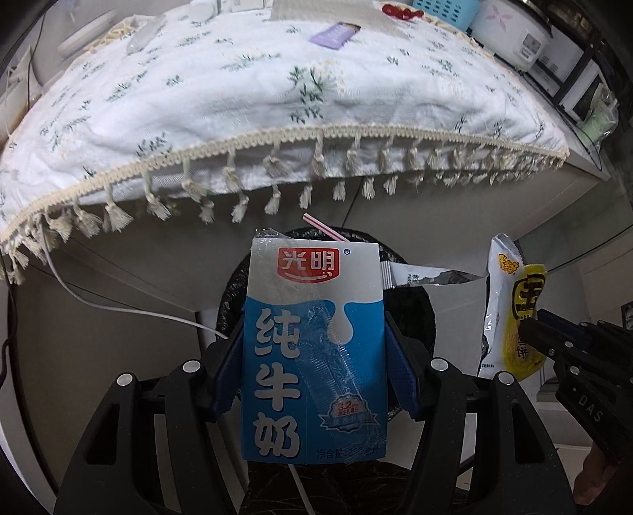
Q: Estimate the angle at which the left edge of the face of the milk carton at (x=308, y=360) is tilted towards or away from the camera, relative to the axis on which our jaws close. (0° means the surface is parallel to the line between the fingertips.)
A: 3 degrees towards the camera
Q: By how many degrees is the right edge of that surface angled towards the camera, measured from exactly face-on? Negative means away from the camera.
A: -3
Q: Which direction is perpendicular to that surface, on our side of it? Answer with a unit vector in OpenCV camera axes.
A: x=0.08, y=-0.45, z=-0.89
